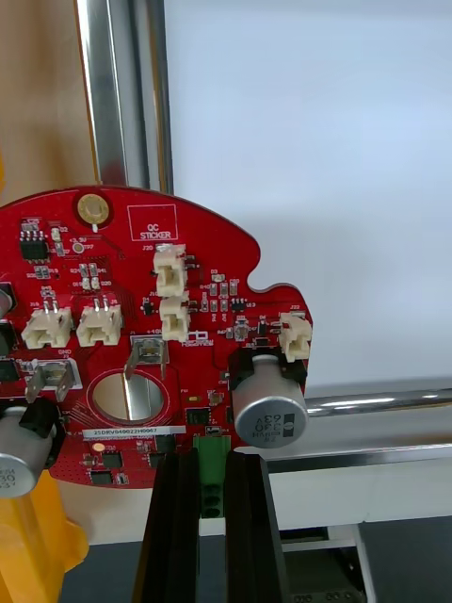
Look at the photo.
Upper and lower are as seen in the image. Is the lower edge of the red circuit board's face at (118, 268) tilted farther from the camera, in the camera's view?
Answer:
yep
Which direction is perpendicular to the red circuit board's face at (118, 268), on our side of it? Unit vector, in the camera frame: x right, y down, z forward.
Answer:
x=0.08, y=0.44, z=-0.89
